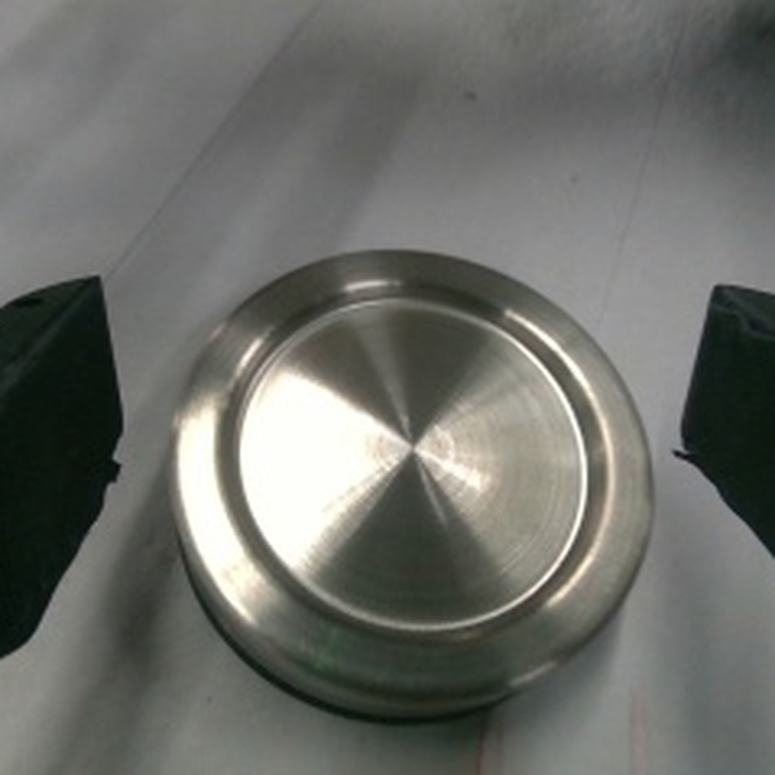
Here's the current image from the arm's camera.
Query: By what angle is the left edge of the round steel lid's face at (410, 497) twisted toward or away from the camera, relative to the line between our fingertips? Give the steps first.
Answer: Normal (right, down, forward): [0.14, -0.47, -0.87]
Line between the fingertips: [1.00, 0.00, 0.04]
Result: Toward by 6°
